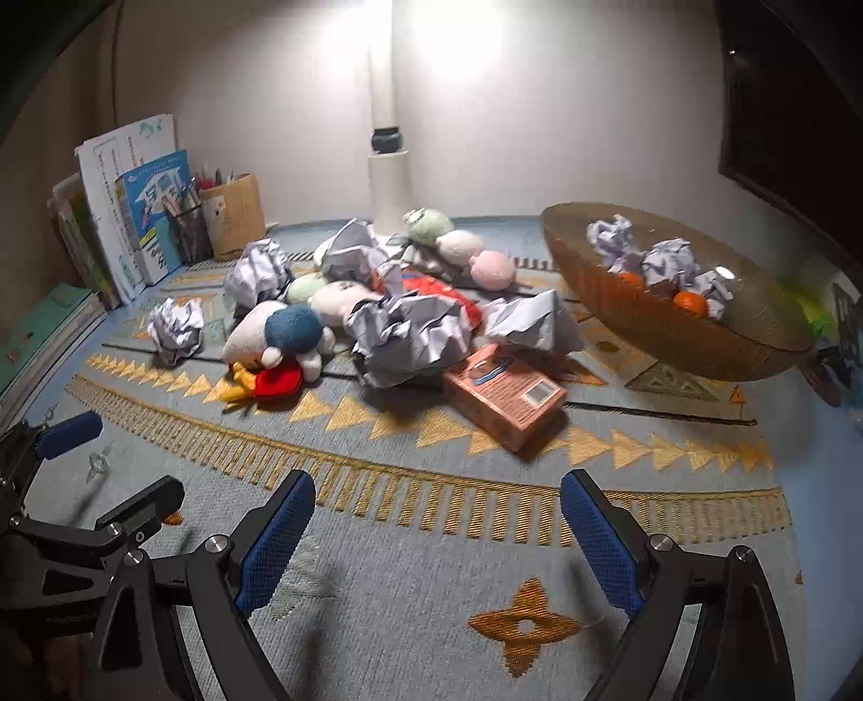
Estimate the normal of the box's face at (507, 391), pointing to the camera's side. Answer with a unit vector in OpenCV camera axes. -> x=-0.04, y=-0.77, z=-0.63
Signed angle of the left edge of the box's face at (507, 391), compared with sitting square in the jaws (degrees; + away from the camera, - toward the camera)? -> 2
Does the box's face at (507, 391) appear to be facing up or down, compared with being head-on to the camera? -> up
